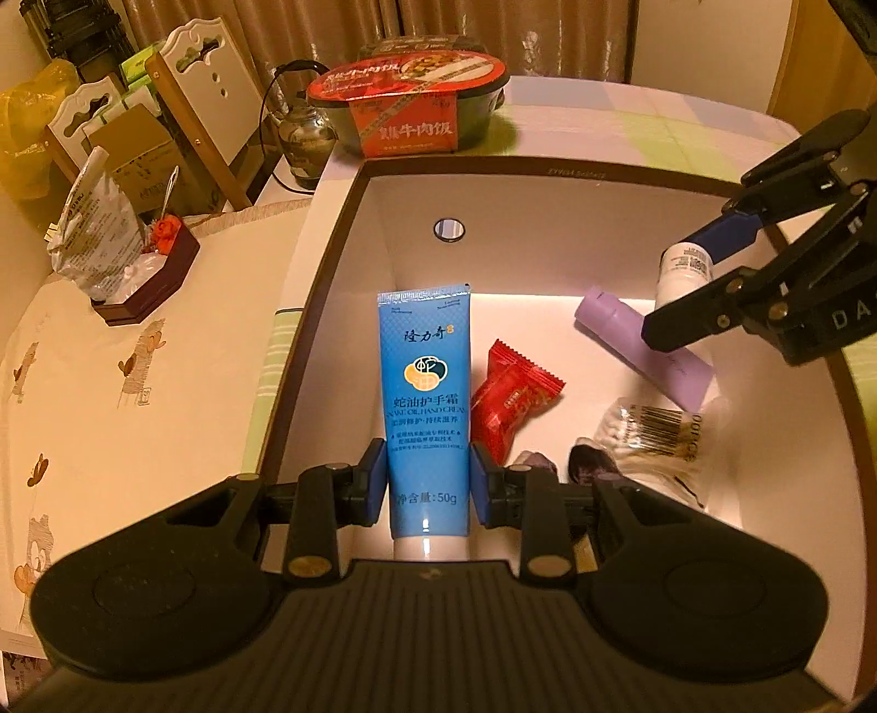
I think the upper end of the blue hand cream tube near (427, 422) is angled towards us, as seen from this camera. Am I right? Nope.
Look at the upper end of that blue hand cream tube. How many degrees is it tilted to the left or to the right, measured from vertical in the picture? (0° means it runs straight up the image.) 1 degree right.
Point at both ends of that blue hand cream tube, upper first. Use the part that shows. (429, 284) and (426, 560)
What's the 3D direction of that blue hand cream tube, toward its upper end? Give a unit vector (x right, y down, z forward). (0.00, -0.92, 0.38)
